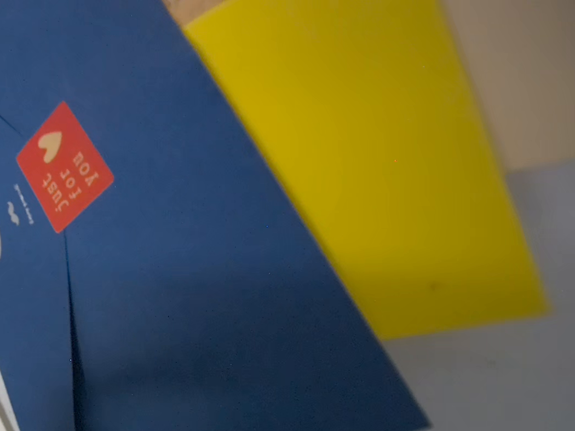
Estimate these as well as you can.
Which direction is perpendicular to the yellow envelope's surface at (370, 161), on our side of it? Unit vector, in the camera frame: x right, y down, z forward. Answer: [0.09, -0.27, -0.96]
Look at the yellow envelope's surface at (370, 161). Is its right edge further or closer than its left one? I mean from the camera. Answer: Further
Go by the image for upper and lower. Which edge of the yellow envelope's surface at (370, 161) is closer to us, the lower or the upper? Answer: Lower
